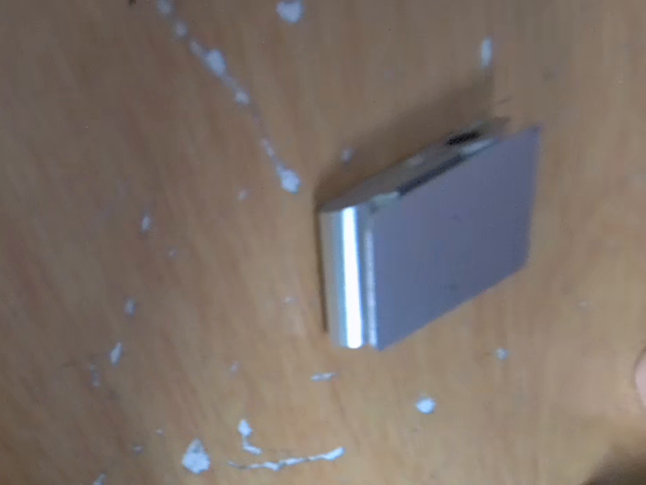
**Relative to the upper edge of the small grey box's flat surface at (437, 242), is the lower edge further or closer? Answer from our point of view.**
further

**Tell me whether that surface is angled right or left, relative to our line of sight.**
right

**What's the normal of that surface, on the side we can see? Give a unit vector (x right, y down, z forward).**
(0.73, 0.10, -0.68)

